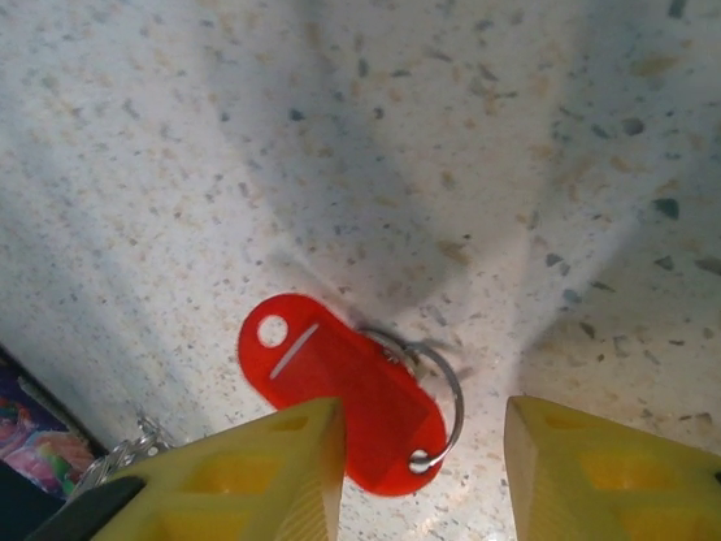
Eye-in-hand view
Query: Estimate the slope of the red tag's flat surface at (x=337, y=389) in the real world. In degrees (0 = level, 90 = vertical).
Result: 47°
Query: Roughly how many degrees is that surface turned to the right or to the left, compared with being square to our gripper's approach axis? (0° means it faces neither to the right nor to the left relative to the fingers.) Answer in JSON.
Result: {"direction": "left", "degrees": 5}
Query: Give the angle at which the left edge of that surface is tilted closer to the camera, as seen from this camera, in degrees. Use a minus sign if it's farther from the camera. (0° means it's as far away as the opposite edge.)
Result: -14
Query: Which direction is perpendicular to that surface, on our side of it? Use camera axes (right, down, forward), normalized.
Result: x=-0.20, y=-0.05, z=-0.98
